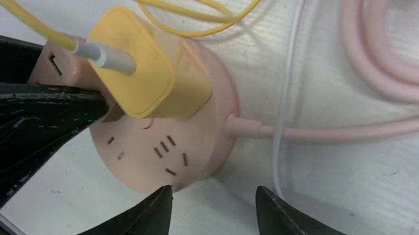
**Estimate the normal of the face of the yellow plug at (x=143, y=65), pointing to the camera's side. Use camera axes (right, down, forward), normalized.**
(-0.39, -0.01, -0.92)

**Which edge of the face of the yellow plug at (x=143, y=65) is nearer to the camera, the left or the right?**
Right.

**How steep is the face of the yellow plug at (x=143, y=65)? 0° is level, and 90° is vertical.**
5 degrees.

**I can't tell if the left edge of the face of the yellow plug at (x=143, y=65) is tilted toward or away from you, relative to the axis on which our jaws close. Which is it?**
Away.

